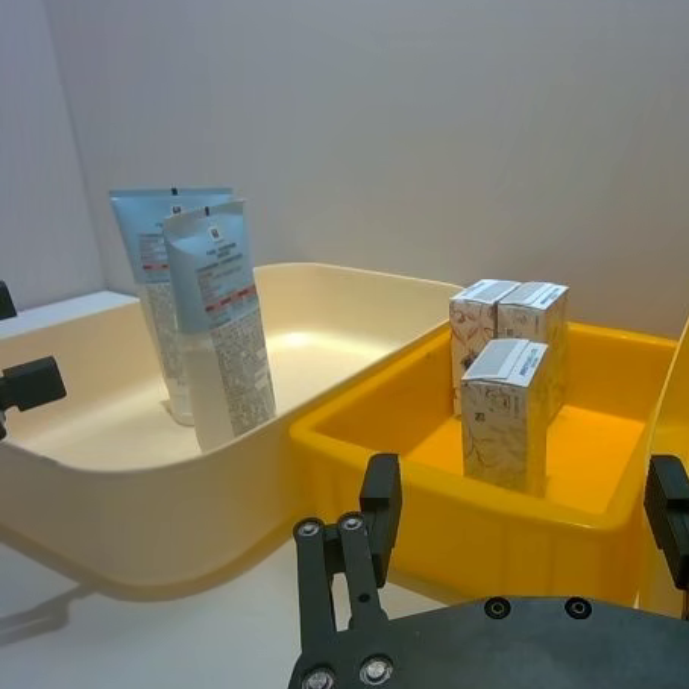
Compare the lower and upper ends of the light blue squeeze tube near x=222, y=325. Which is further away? The lower end.
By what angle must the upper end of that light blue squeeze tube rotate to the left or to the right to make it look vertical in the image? Turn it to the right by 7°.
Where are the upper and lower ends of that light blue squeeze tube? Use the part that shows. x=207, y=201 and x=236, y=445
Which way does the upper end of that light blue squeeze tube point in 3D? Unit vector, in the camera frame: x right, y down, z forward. [-0.07, -0.98, -0.19]
